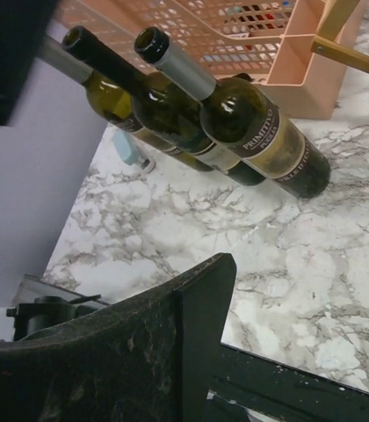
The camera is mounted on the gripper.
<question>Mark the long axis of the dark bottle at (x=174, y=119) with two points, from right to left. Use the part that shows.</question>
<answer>(x=254, y=189) and (x=71, y=29)</answer>
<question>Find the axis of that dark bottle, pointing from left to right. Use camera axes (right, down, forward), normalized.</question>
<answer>x=0.68, y=0.47, z=0.57</answer>
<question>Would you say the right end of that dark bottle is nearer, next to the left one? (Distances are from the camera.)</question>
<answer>No</answer>
